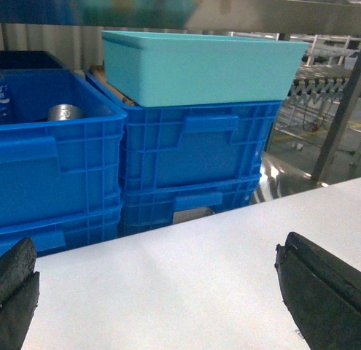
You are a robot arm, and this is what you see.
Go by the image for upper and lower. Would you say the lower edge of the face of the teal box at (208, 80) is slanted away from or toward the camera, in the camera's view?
away
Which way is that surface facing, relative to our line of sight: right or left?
right
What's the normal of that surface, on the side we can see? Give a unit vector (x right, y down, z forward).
(0.46, 0.50, -0.74)
